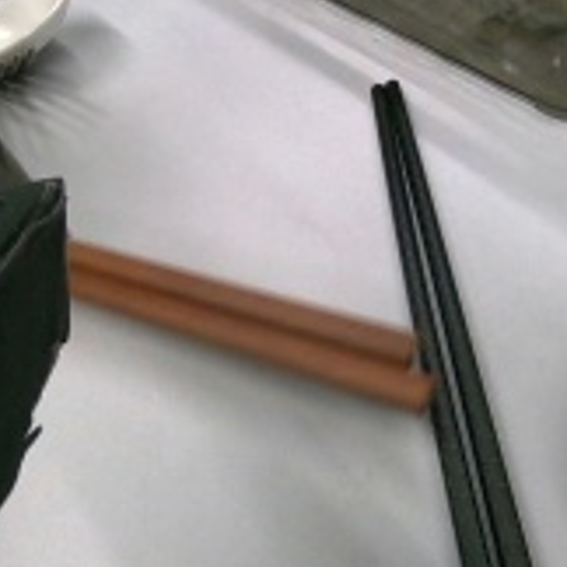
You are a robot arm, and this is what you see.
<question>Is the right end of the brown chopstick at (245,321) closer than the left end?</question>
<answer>Yes.</answer>
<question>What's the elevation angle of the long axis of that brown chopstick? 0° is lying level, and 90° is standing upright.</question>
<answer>3°.</answer>
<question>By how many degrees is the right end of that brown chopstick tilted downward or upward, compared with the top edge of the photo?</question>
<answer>18° downward.</answer>
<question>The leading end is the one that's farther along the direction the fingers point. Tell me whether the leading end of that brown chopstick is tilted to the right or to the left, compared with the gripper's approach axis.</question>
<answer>To the left.</answer>
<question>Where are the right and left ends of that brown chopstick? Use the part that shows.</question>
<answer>(432,381) and (64,263)</answer>
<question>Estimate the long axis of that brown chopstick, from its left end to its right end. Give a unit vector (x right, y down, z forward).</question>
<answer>[0.92, 0.27, -0.27]</answer>
